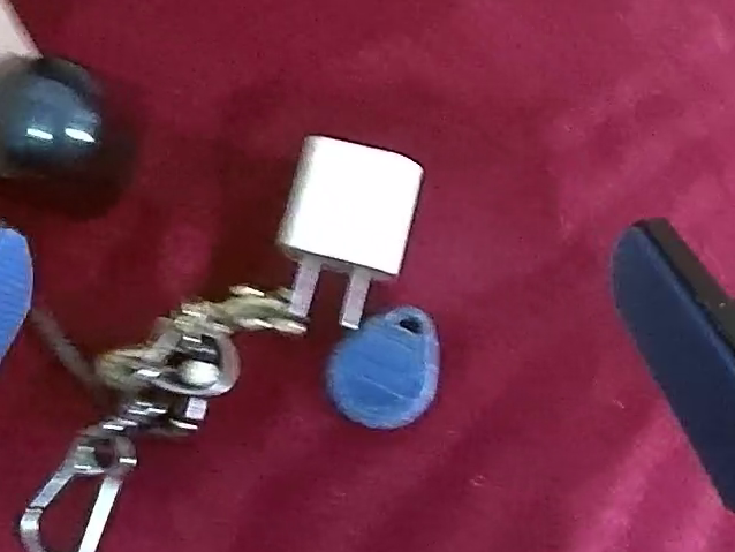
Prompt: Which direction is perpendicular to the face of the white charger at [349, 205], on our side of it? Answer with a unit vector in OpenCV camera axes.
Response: (0.00, -0.14, -0.99)

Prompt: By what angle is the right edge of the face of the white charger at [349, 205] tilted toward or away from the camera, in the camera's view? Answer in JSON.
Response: {"direction": "toward", "degrees": 1}

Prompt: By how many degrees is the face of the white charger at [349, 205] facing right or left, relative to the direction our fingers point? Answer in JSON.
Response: {"direction": "left", "degrees": 4}

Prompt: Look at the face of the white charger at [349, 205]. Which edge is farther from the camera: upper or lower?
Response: the upper edge

